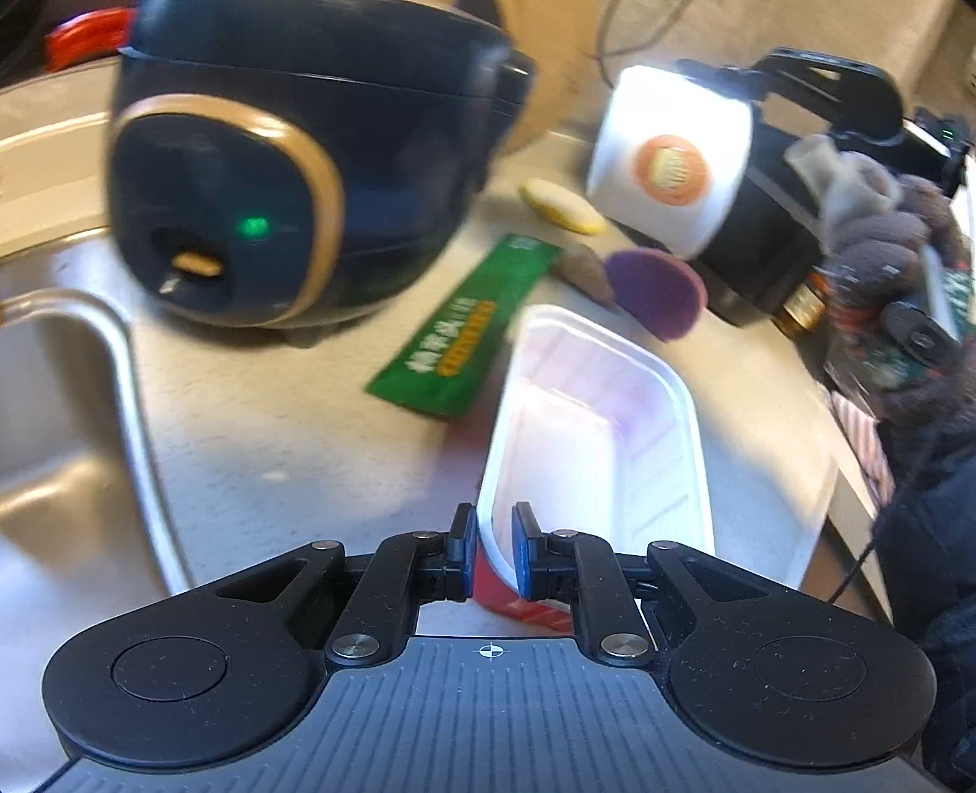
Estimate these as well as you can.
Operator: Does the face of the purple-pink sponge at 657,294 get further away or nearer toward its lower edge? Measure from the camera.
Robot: further away
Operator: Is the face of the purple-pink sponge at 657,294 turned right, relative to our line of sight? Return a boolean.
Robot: false
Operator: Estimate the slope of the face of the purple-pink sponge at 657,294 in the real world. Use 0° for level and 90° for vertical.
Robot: 86°
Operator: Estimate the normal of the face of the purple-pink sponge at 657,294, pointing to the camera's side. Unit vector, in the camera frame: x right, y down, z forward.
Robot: (-0.52, 0.41, -0.75)
